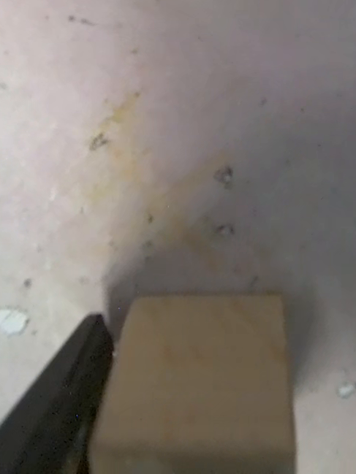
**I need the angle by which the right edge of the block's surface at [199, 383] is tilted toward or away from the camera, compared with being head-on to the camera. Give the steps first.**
Normal (right, down, forward): x=-0.05, y=-0.79, z=-0.61
Result: toward by 3 degrees

